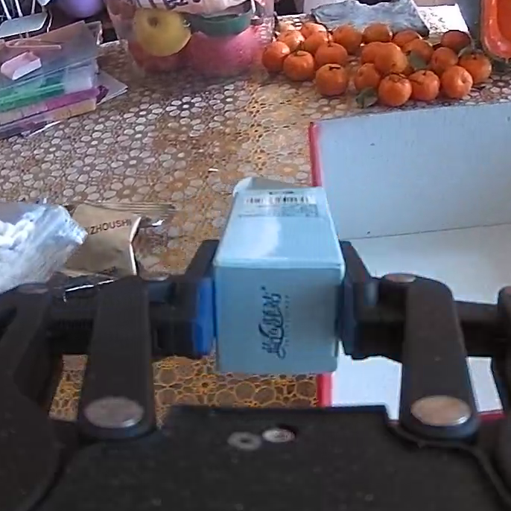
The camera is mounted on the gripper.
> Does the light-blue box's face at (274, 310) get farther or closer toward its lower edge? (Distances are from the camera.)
Farther.
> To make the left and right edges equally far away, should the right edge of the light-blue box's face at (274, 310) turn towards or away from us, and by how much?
Turn it 1 degree away from us.
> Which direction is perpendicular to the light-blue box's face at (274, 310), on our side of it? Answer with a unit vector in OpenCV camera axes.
x=-0.05, y=0.31, z=-0.95
